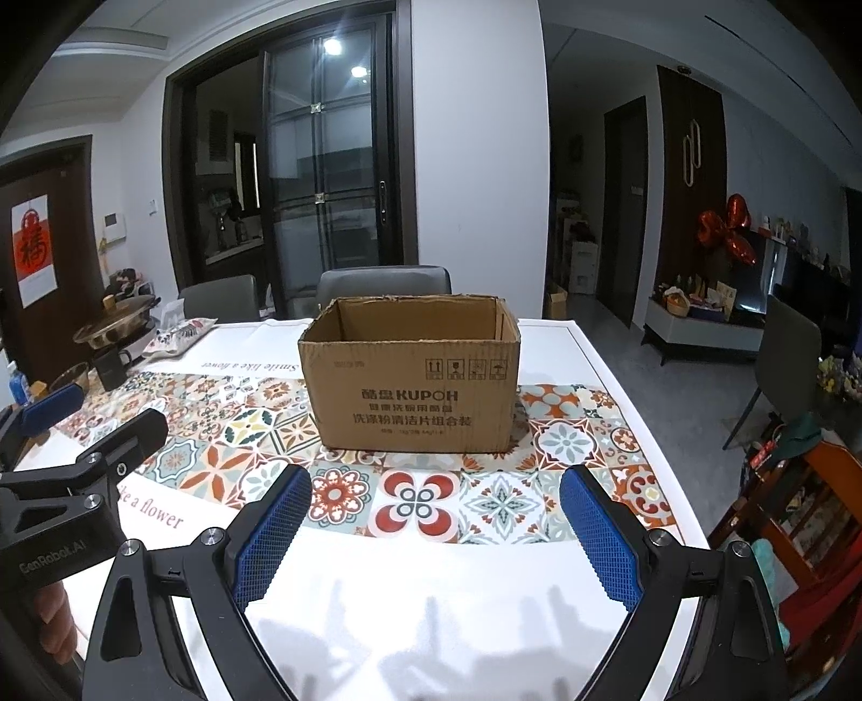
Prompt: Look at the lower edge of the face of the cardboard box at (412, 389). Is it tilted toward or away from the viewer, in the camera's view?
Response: away from the viewer

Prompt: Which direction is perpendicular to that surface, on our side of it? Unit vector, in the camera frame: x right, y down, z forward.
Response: (-0.06, 0.47, -0.88)

